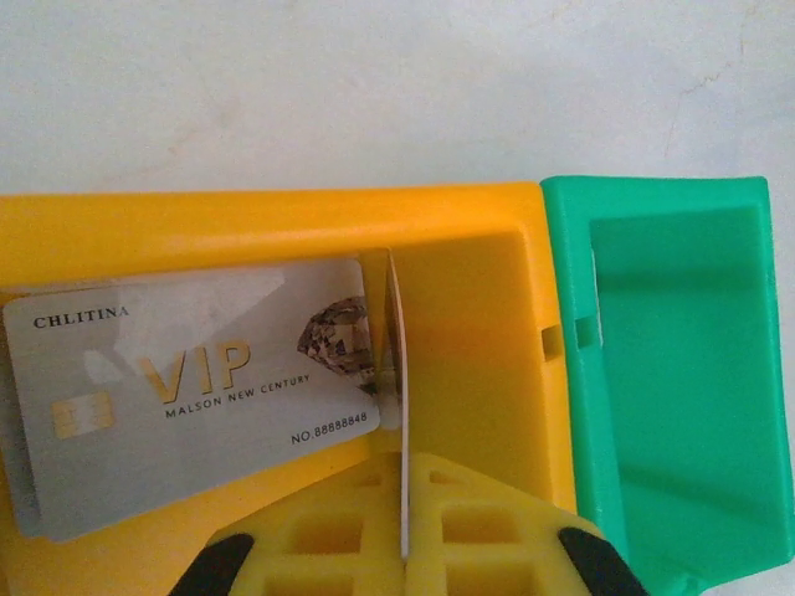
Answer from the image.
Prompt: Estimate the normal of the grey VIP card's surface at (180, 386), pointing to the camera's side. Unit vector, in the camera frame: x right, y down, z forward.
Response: [0.58, 0.00, -0.82]

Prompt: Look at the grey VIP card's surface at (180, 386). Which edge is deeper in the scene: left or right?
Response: Right.

